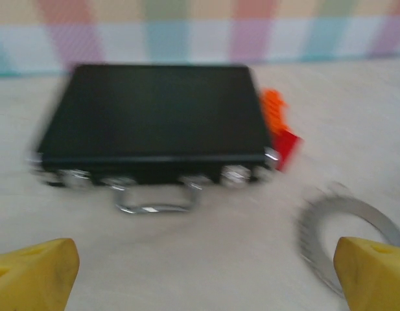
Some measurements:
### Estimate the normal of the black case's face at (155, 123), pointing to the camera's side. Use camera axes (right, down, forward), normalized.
x=0.03, y=-0.61, z=-0.79

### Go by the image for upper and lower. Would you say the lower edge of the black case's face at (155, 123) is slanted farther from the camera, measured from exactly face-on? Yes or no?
no

